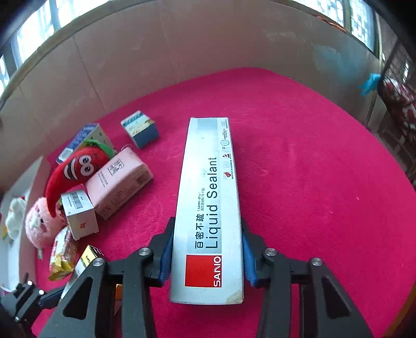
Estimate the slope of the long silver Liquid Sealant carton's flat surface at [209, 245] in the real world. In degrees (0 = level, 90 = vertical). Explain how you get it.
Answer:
Normal (right, down, forward): x=-0.05, y=-0.66, z=-0.75
Up: x=-0.14, y=-0.63, z=-0.76
Result: 6 deg.
